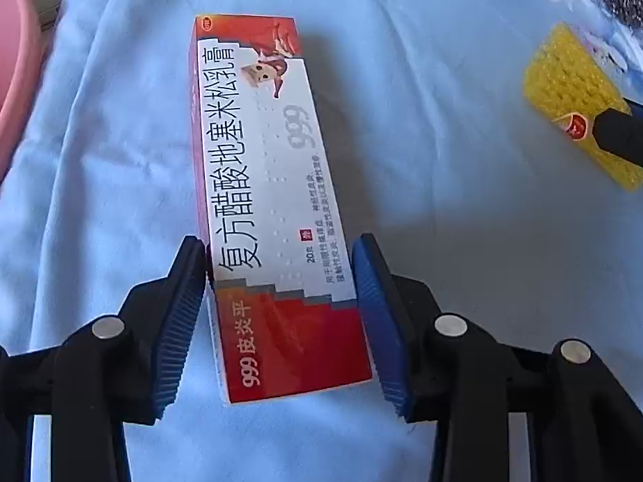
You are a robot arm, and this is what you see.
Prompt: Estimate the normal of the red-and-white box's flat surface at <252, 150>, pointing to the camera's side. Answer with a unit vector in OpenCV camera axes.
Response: [0.21, -0.32, -0.92]

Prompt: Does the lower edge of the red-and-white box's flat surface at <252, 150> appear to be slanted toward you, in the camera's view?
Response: yes

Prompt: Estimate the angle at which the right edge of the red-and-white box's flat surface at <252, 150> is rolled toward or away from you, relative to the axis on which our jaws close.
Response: away by 6°

